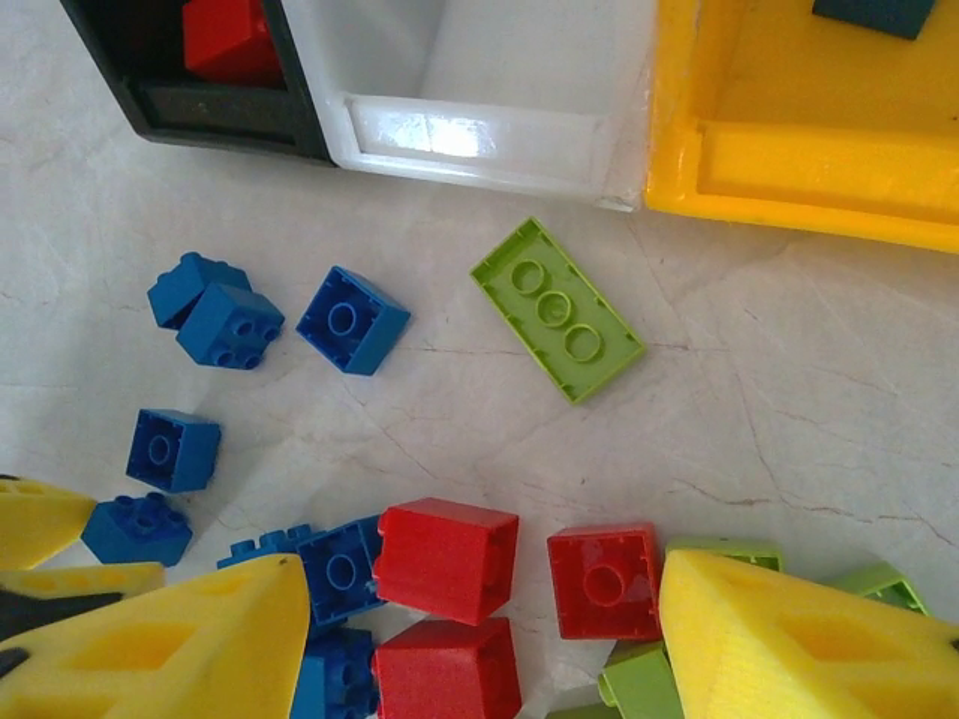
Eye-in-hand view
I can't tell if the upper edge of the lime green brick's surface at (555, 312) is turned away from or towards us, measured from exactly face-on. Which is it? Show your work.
Normal (right, down, forward): (-0.38, -0.12, -0.92)
Result: Away from us
